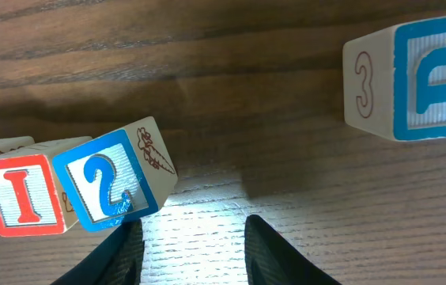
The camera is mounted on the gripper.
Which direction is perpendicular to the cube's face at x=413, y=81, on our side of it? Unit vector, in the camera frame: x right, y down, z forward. [-0.08, 0.20, -0.98]
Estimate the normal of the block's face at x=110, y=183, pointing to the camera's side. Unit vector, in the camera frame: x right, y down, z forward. [-0.01, 0.22, -0.98]
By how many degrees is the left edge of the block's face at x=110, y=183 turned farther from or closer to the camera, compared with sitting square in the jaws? 7° farther.
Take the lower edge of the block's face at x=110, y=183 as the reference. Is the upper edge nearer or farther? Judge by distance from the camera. Nearer.
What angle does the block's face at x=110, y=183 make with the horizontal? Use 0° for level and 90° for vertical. 2°.
